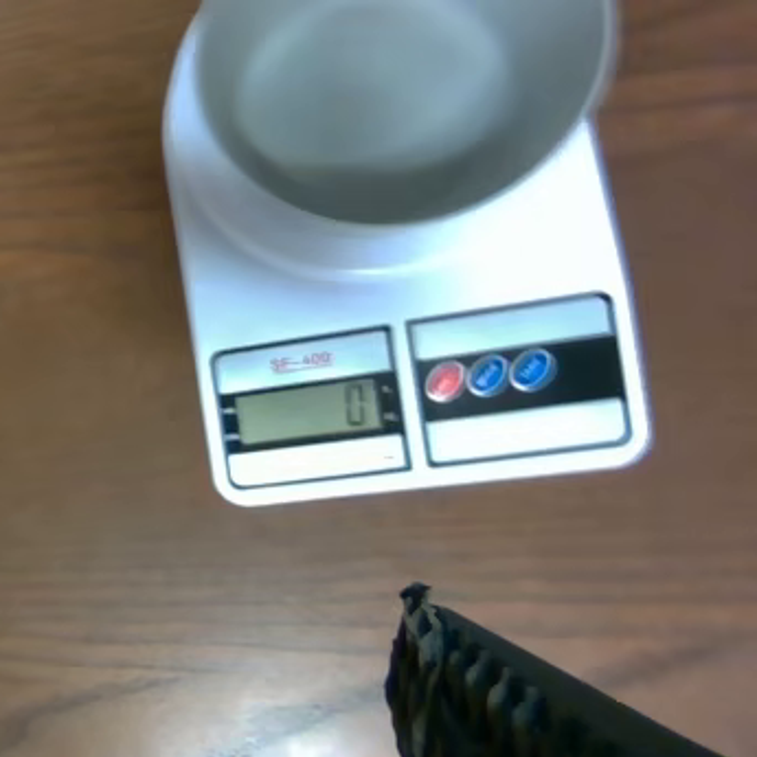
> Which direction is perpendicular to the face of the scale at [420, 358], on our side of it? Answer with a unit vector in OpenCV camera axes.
[0.18, -0.01, -0.98]
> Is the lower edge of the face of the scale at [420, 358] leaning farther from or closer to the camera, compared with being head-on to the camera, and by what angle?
closer to the camera by 2°
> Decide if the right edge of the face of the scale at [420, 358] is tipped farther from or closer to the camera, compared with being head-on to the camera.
farther from the camera
